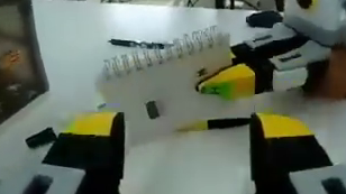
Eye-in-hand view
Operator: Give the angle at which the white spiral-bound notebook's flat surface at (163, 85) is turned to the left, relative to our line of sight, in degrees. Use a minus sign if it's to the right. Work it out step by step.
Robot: Normal (right, down, forward): x=0.28, y=0.55, z=-0.79
Result: -16
